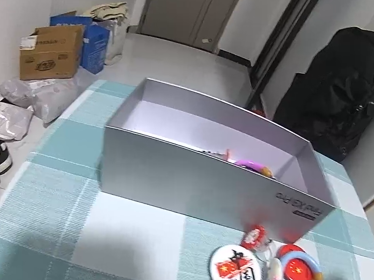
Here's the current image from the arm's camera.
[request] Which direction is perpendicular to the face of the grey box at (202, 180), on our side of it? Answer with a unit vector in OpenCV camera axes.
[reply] (-0.12, 0.53, -0.84)
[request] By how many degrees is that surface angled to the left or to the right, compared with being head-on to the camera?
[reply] 6 degrees left
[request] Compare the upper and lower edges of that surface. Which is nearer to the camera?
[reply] upper
